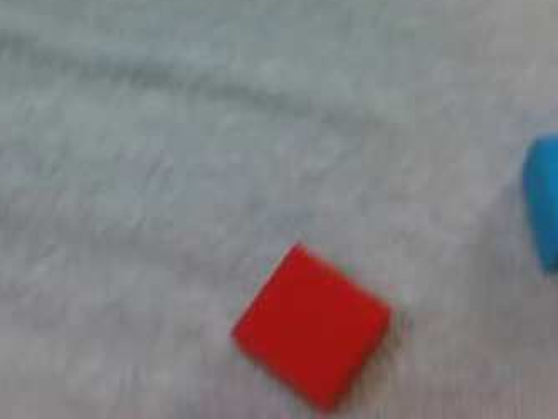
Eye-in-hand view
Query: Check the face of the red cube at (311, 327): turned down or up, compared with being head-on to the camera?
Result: Up.
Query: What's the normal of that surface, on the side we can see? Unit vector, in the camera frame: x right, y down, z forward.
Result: x=-0.07, y=-0.29, z=-0.95
